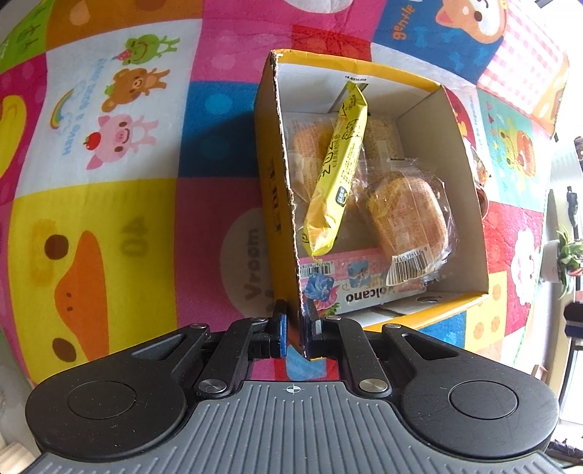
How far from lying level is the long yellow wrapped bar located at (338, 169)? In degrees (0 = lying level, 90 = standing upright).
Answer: 4°.
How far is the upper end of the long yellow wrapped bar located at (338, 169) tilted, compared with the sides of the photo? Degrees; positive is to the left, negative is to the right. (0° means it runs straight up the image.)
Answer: -14
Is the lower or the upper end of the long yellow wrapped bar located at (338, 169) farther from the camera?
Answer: Upper.
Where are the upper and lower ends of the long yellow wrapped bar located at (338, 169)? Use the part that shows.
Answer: (359, 82) and (314, 257)
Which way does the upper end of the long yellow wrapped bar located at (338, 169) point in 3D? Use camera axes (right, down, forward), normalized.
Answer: x=0.28, y=-0.92, z=0.26
